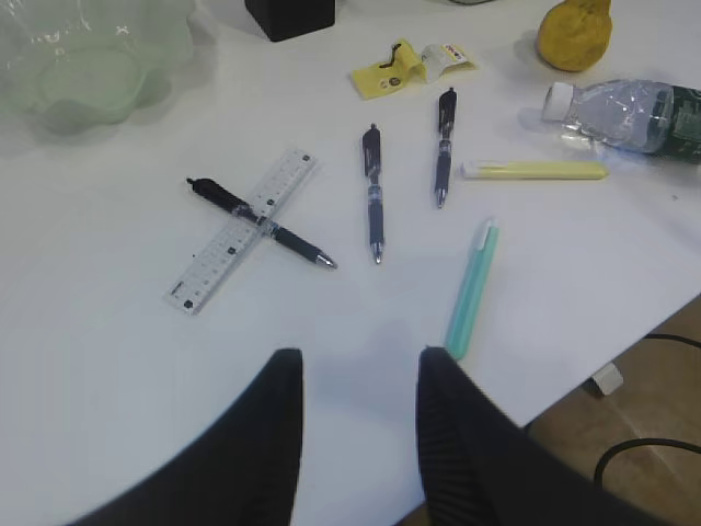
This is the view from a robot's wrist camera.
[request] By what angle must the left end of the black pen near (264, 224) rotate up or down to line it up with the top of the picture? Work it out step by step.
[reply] Ends: left (188, 177); right (336, 268)
Result: Turn it down by 32 deg
